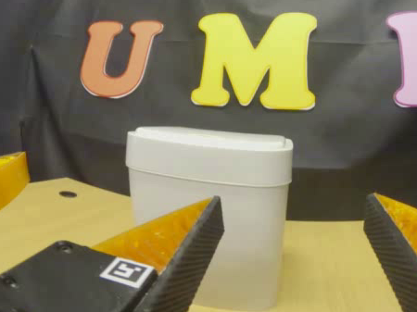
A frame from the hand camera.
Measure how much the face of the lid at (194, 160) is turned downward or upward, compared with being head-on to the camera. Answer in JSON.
{"direction": "down", "degrees": 9}
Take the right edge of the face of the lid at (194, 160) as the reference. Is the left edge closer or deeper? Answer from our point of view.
deeper
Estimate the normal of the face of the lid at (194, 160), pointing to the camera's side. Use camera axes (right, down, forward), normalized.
x=-0.20, y=0.14, z=-0.97
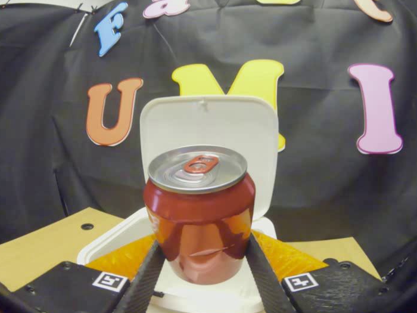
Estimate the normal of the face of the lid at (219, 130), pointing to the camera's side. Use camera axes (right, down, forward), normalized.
x=-0.21, y=0.26, z=-0.94
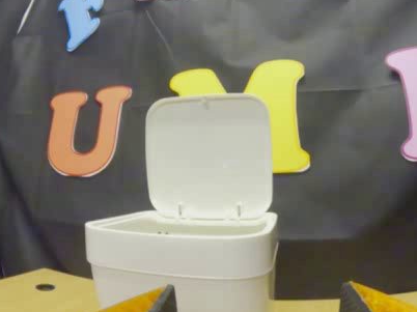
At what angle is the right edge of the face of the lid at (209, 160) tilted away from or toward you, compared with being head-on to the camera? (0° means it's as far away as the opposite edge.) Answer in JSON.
{"direction": "toward", "degrees": 15}
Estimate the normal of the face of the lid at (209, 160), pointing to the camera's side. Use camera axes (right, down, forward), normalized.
x=-0.25, y=0.05, z=-0.97
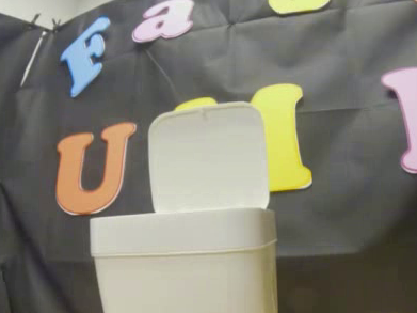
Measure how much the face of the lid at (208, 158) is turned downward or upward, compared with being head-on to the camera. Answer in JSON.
{"direction": "up", "degrees": 7}
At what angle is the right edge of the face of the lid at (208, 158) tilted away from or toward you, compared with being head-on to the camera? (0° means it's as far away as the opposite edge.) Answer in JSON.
{"direction": "toward", "degrees": 17}
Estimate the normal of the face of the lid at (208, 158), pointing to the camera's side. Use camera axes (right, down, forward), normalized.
x=-0.29, y=-0.12, z=-0.95
